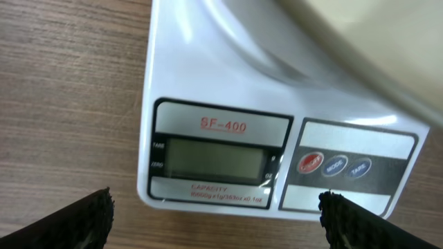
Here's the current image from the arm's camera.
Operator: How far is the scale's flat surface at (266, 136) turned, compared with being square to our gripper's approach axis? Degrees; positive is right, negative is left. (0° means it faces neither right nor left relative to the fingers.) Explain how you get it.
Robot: Normal (right, down, forward): x=0.07, y=0.27, z=-0.96
Fingers: x=0.01, y=-0.44, z=0.90
Result: 5
